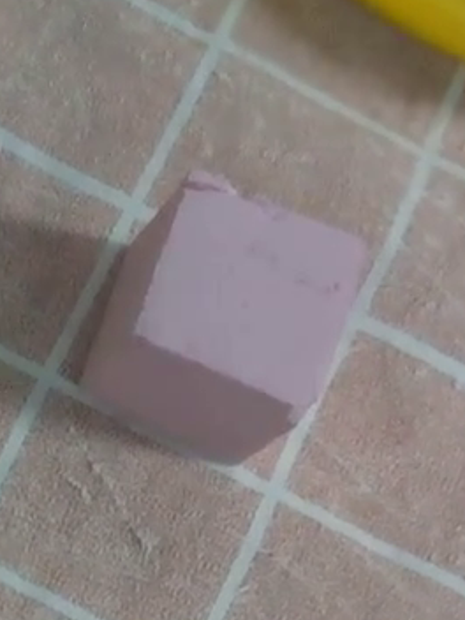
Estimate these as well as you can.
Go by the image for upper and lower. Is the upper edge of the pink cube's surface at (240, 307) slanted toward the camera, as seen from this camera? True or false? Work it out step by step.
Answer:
Normal (right, down, forward): [0.37, -0.37, -0.85]
Result: false
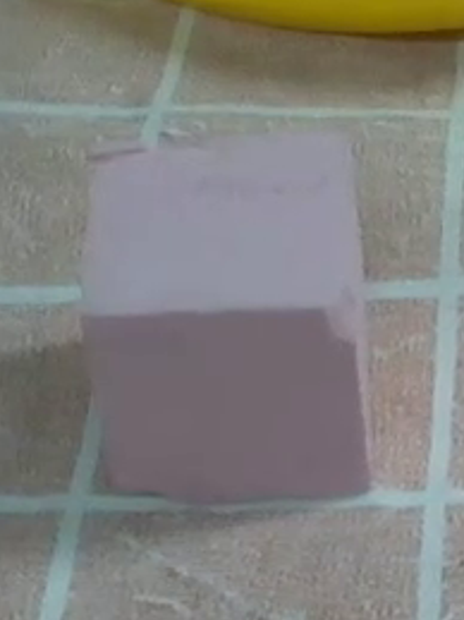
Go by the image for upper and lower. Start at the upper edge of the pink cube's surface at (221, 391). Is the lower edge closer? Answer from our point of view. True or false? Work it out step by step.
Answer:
Normal (right, down, forward): [-0.09, 0.67, -0.74]
Result: false
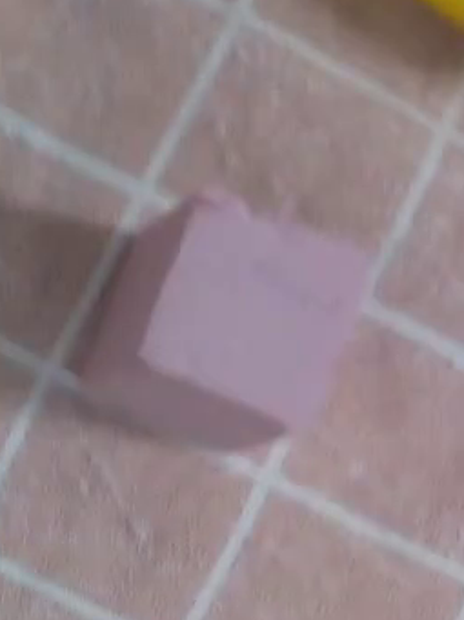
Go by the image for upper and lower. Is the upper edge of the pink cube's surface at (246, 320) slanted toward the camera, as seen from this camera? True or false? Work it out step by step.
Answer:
Normal (right, down, forward): [0.37, -0.22, -0.90]
Result: false
